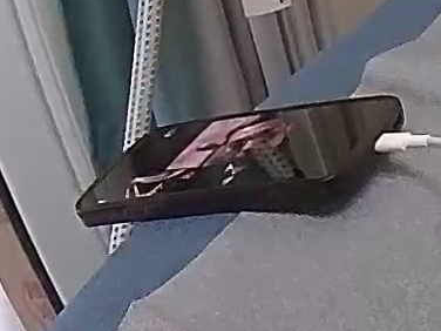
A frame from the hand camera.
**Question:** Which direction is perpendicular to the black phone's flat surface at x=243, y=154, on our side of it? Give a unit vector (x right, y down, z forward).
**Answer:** [-0.38, -0.84, -0.39]

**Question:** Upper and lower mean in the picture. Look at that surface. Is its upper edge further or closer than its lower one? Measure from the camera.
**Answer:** Further

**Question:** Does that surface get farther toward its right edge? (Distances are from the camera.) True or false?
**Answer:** False

